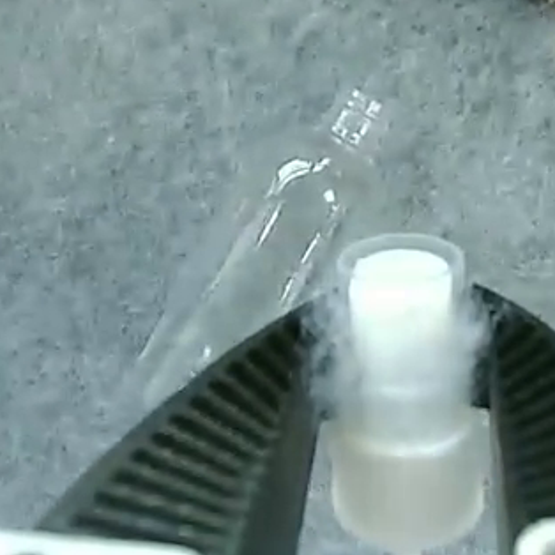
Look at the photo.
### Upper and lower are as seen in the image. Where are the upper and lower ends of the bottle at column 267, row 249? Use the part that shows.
column 385, row 107 and column 139, row 401

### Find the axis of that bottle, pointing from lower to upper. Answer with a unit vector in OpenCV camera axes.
(0.62, -0.74, -0.27)

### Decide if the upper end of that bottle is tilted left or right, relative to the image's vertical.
right

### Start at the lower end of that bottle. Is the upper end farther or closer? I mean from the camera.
closer

